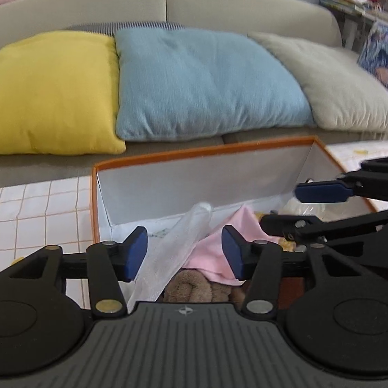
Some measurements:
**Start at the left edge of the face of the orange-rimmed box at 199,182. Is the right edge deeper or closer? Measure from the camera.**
deeper

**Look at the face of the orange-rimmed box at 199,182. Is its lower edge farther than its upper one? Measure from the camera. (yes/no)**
yes

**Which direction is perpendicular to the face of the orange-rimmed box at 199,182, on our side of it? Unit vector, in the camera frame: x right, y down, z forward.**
[0.28, 0.72, -0.64]

